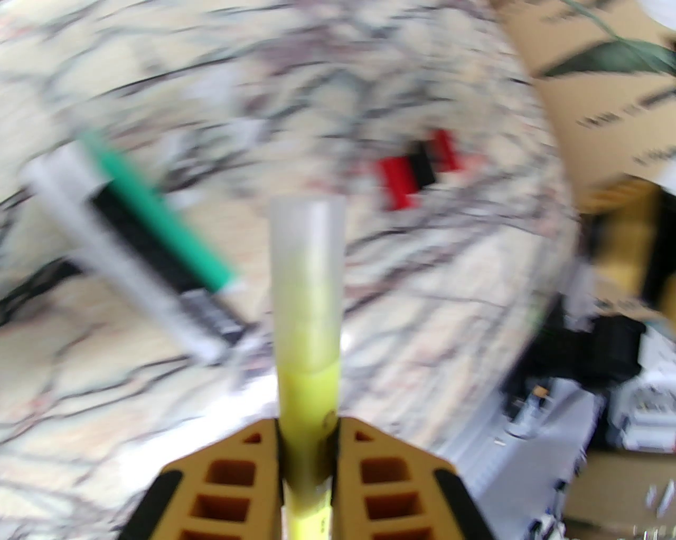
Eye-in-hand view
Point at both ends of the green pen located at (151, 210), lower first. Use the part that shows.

(229, 289) and (82, 130)

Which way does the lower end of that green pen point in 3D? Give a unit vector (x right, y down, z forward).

x=0.62, y=0.69, z=0.37

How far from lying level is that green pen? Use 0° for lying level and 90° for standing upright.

1°

